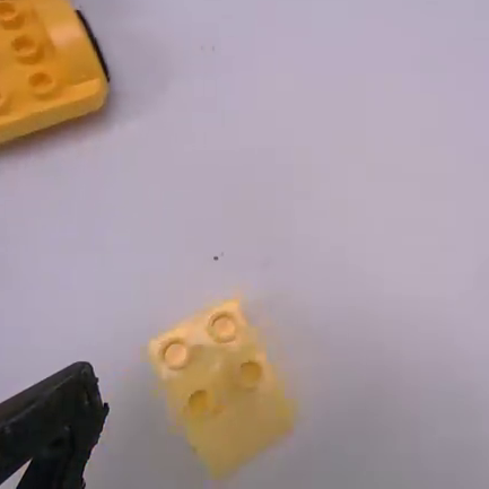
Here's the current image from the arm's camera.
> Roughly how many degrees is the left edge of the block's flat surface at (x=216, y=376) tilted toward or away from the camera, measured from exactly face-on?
toward the camera by 2°
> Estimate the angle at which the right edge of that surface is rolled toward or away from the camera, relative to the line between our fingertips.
away from the camera by 15°
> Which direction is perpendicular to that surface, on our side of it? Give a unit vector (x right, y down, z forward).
[0.10, -0.29, -0.95]
